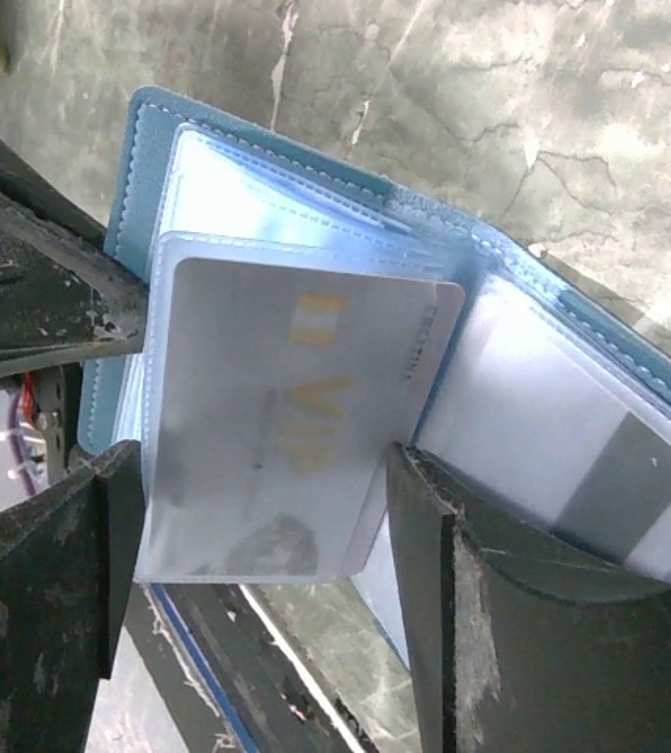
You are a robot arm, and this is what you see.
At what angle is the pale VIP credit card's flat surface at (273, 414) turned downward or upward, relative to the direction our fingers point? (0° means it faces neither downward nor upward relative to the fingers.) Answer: up by 16 degrees
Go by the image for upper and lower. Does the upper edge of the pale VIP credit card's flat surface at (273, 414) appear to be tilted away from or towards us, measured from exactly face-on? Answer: towards
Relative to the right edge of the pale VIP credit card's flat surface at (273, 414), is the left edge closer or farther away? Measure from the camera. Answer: closer
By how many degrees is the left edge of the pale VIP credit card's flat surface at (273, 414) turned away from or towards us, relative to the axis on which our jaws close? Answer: towards by 8 degrees
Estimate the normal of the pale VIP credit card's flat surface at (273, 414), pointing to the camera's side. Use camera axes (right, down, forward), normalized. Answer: x=0.19, y=0.56, z=-0.81
